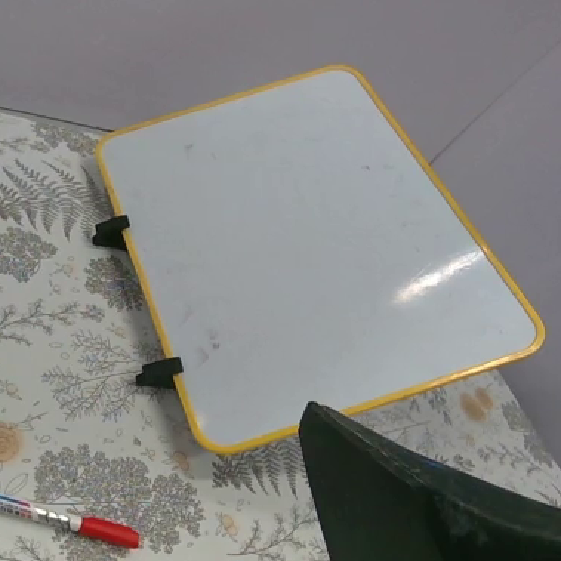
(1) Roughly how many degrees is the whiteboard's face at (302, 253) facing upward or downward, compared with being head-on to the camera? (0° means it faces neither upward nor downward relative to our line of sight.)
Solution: Up by 35 degrees
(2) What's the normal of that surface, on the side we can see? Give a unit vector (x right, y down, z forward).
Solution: x=0.07, y=-0.53, z=-0.84
